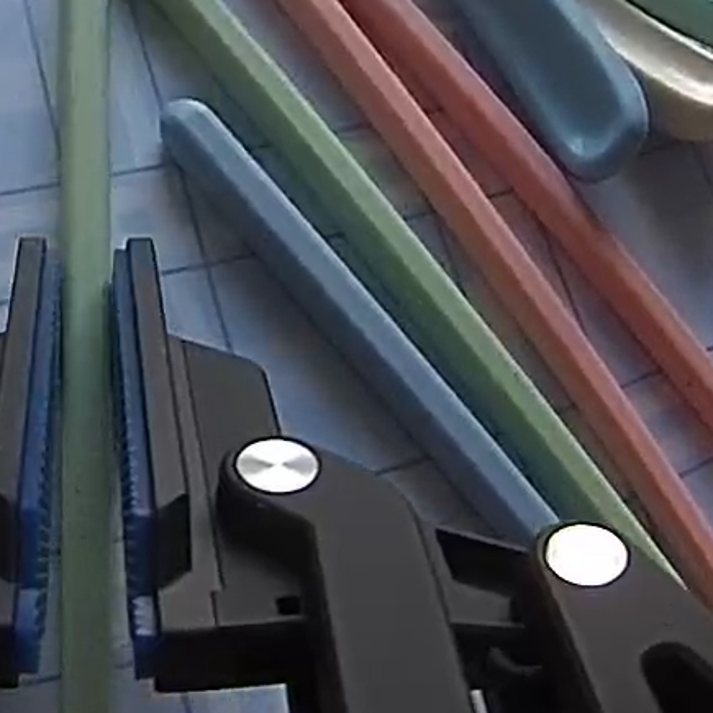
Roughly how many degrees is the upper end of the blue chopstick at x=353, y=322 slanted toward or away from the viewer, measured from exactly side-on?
4° away
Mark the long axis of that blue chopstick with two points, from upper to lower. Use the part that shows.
x=166, y=105 and x=538, y=537
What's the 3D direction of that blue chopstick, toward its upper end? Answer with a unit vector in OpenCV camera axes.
x=-0.65, y=-0.76, z=0.04
